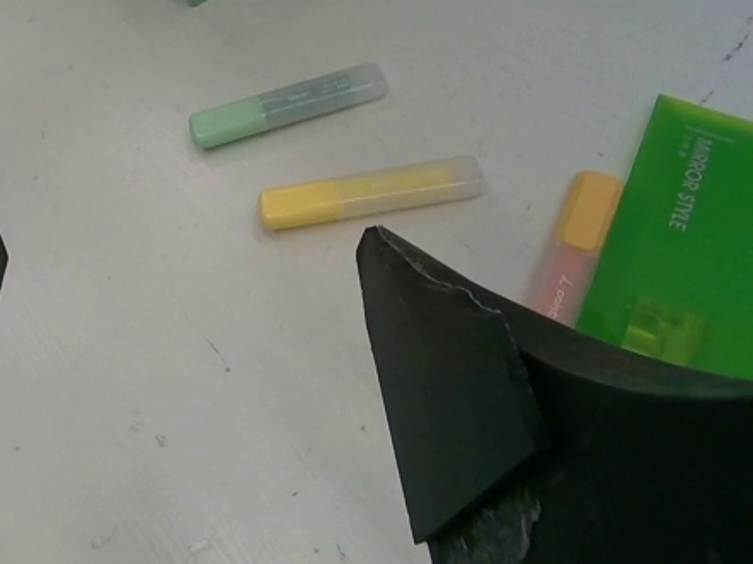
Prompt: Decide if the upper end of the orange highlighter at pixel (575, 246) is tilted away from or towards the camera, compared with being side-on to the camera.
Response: Away

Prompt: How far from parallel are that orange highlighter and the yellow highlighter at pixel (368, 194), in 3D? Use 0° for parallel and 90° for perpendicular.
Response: 55 deg

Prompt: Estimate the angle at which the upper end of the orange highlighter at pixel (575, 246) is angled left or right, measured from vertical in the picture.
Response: Right by 21 deg

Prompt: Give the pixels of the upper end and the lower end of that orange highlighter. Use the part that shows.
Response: (602, 174) and (547, 317)

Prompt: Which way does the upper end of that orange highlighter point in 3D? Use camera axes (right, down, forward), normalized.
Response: x=0.42, y=-0.89, z=0.18

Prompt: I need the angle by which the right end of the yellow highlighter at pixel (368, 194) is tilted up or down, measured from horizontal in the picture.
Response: Up by 9 deg

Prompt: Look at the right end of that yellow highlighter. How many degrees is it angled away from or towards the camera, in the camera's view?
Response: Away by 5 deg

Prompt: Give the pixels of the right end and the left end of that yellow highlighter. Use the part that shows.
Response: (484, 175) and (260, 212)

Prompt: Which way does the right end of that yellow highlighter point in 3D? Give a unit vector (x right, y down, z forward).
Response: x=0.98, y=-0.17, z=0.08

